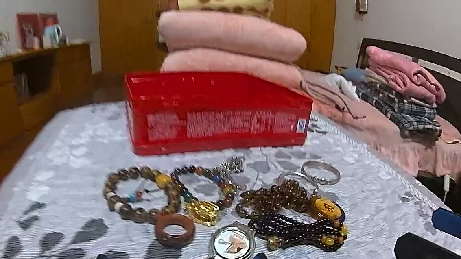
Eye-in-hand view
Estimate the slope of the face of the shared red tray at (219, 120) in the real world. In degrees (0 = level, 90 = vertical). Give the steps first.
Normal (right, down, forward): x=0.40, y=0.33, z=-0.85
Up: x=0.11, y=-0.94, z=-0.33
Result: 89°
